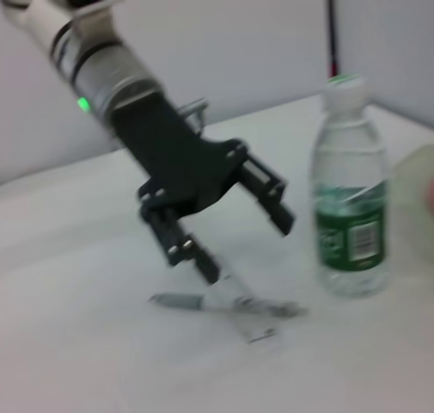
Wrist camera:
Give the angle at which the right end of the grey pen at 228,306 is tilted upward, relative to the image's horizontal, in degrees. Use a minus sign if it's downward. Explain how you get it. Ends: right 307,311; left 150,301
Result: -4
